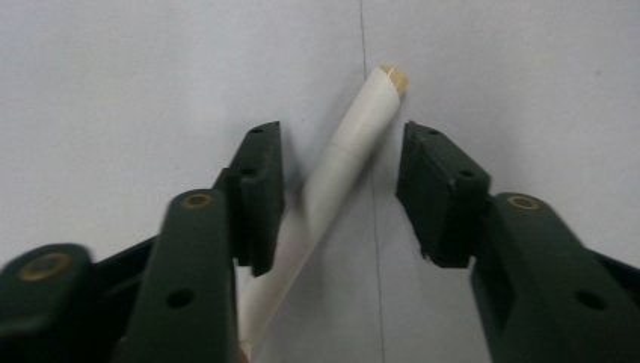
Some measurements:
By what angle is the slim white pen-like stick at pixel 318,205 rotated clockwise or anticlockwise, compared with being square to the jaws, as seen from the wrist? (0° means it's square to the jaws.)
30 degrees clockwise
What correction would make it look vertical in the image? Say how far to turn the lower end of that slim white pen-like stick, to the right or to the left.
turn it 30 degrees to the right
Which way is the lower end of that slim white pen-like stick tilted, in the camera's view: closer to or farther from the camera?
farther from the camera
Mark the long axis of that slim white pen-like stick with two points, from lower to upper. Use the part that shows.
235,348 and 396,69
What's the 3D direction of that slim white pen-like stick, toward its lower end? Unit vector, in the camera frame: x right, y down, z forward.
(-0.49, 0.86, 0.09)
